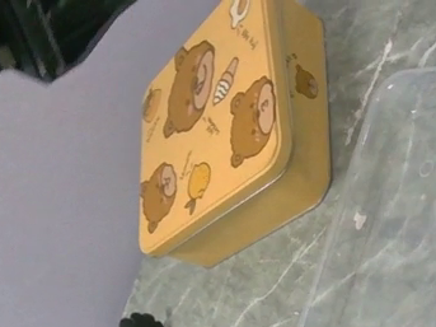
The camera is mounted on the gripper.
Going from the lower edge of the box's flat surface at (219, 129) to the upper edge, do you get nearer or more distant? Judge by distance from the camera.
More distant
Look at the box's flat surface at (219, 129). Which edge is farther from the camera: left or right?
Left
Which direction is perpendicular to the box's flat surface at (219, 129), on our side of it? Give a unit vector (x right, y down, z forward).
(-0.80, -0.32, -0.50)
